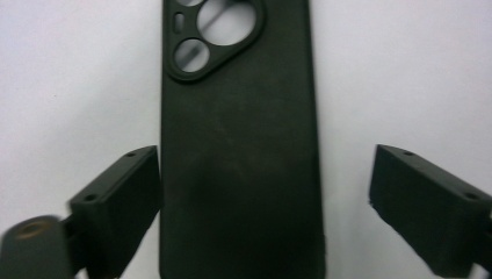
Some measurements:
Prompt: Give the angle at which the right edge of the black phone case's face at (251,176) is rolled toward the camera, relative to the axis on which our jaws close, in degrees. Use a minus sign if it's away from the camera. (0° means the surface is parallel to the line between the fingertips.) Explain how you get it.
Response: Normal (right, down, forward): x=-0.15, y=-0.17, z=-0.97
Line between the fingertips: x=1.00, y=0.00, z=0.00
Result: 9

